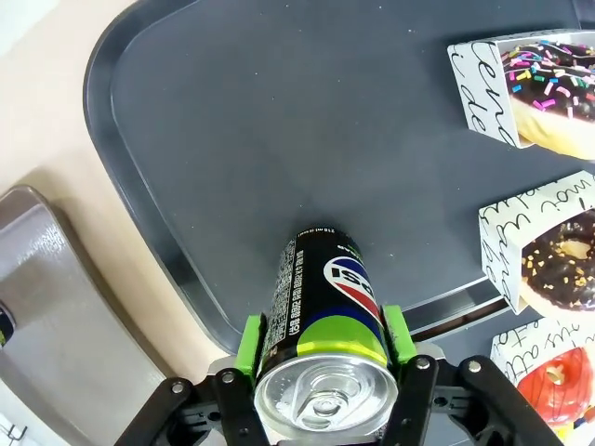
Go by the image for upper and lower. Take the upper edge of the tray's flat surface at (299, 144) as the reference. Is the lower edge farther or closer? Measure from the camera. Farther
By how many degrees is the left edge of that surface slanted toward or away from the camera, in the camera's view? 0°
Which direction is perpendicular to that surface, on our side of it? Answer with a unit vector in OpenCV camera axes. (0.00, 0.42, -0.91)
